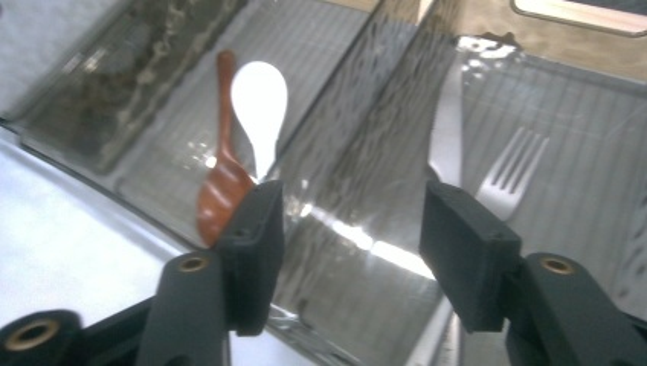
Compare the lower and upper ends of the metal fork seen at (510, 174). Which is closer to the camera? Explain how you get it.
Ends: lower (488, 213); upper (534, 132)
Axis, upper to lower (right, down, forward): (-0.59, 0.76, -0.28)
Result: The lower end
